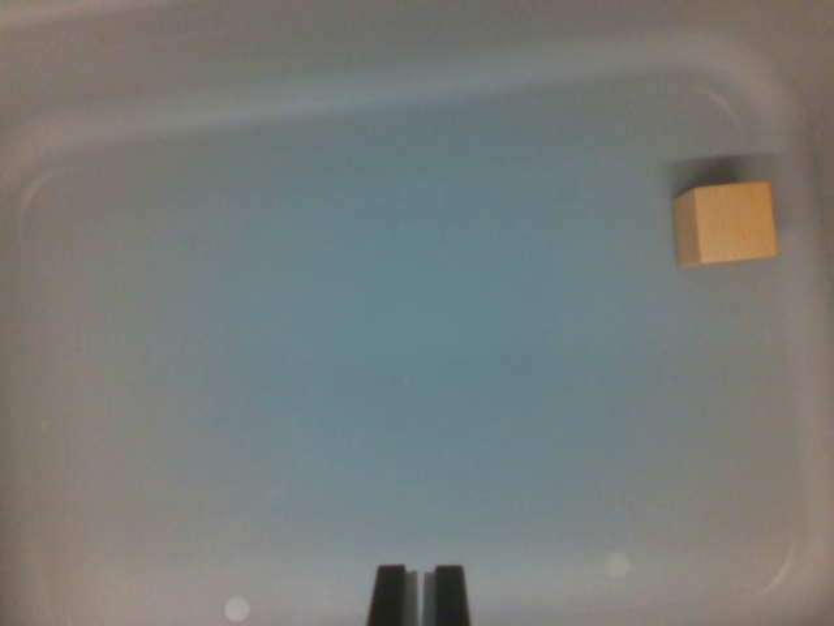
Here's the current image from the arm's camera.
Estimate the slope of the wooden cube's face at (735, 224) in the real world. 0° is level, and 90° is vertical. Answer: 1 deg
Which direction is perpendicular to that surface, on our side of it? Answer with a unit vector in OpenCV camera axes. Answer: (-0.03, 0.00, -1.00)
